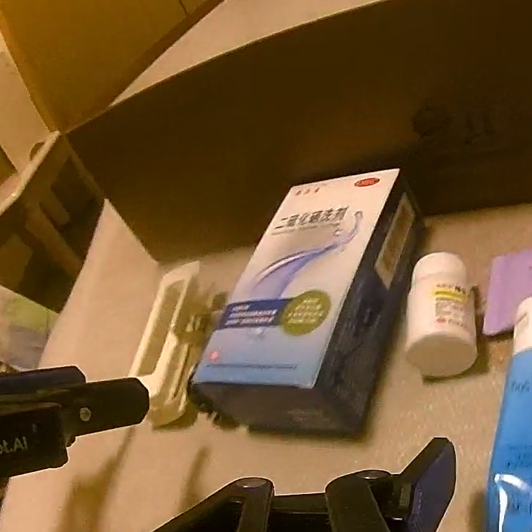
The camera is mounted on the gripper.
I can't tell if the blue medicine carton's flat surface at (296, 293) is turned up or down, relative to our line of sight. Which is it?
Up.
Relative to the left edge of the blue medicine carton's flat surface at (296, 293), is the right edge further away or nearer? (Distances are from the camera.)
Nearer.
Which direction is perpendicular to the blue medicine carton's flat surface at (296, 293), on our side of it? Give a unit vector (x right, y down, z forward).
(-0.51, -0.67, -0.54)
